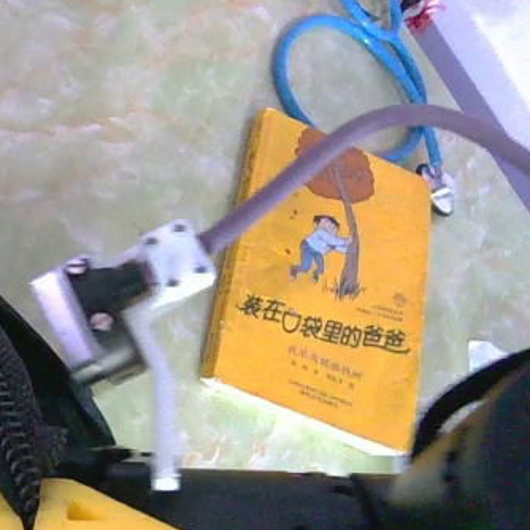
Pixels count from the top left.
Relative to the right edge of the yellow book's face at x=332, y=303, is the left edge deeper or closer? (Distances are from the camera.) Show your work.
Normal (right, down, forward): (0.56, -0.31, -0.77)
Result: Closer.
